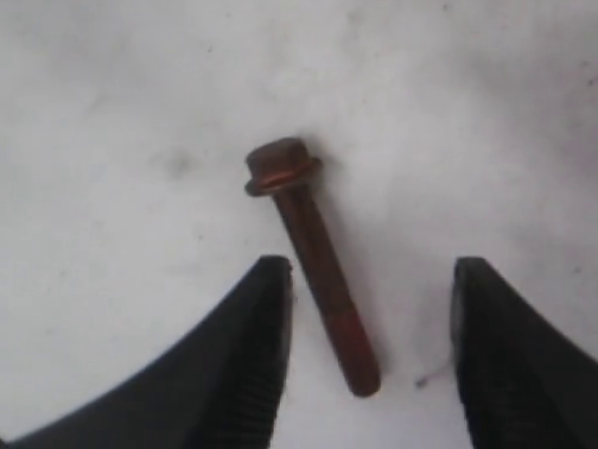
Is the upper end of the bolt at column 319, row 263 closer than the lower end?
Yes
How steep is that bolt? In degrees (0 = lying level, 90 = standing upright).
3°
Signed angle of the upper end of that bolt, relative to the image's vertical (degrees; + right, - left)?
-22
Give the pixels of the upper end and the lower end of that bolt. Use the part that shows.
column 271, row 143 and column 372, row 394
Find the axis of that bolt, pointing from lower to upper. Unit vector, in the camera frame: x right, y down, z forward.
(-0.37, -0.88, -0.31)
